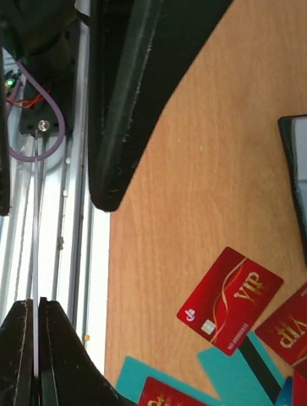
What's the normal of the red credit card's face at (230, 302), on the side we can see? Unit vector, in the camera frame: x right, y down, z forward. (-0.01, -0.34, -0.94)
